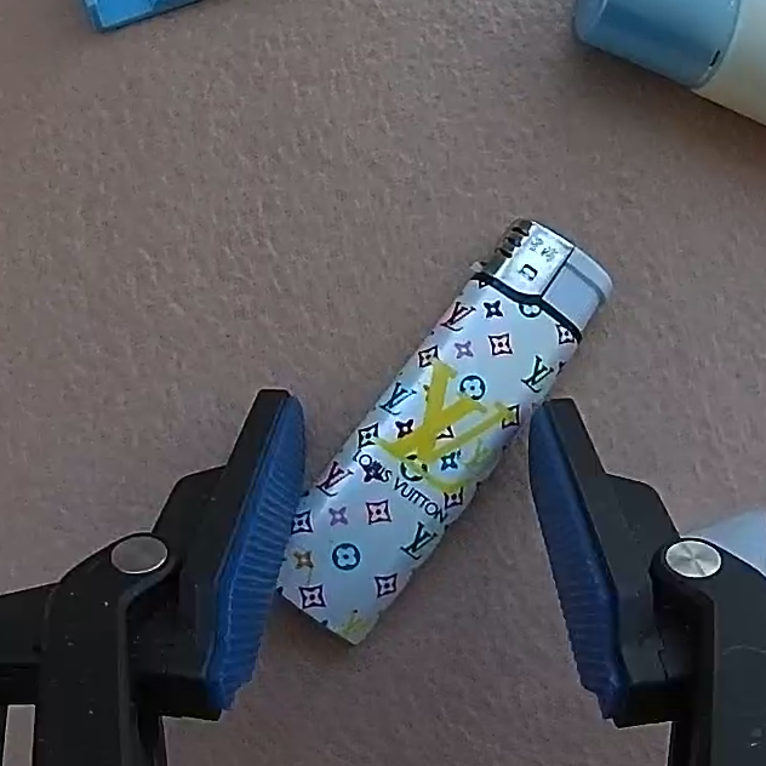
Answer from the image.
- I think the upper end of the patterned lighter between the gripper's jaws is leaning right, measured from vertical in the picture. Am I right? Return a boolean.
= True
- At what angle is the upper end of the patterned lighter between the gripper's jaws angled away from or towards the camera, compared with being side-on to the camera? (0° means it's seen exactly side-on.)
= 10° away from the camera
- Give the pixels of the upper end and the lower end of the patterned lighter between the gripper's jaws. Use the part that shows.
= (563, 237) and (307, 615)
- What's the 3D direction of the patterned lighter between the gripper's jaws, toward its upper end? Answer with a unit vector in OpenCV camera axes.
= (0.57, -0.81, 0.17)
